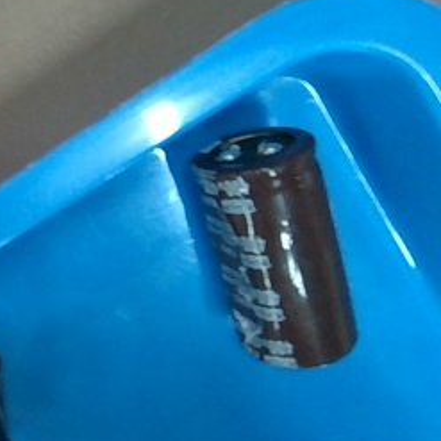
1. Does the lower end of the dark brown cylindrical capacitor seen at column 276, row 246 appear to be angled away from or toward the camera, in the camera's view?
away from the camera
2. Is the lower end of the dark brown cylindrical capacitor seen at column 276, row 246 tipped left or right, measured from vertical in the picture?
right
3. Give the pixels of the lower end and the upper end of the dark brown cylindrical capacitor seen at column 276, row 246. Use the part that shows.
column 309, row 367 and column 245, row 132
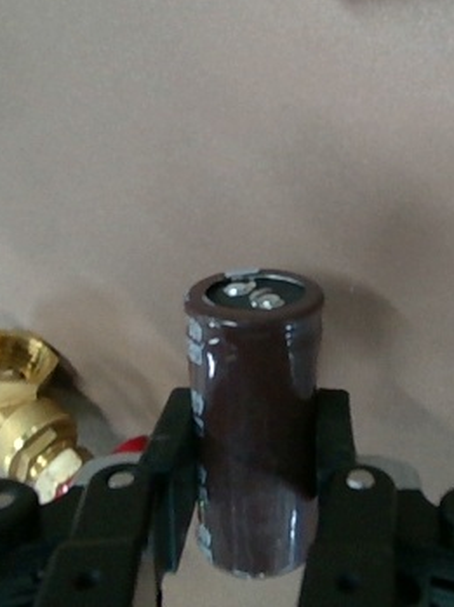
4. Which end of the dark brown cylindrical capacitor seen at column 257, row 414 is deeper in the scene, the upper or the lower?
the lower end
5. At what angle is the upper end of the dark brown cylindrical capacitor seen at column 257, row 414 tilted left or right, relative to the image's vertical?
3 degrees left
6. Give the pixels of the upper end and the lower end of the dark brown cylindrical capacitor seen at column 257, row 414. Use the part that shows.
column 249, row 271 and column 267, row 575
